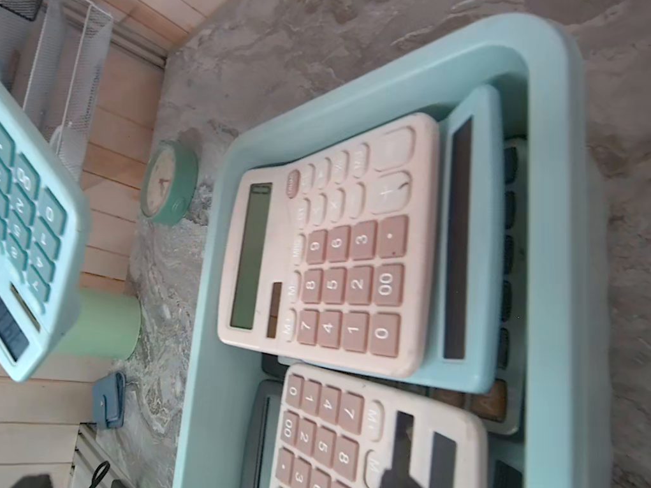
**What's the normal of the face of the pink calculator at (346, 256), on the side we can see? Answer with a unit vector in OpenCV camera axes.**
[-0.70, -0.26, -0.66]

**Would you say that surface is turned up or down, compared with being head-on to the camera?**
Up.

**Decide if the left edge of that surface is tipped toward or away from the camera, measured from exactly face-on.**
Away from the camera.

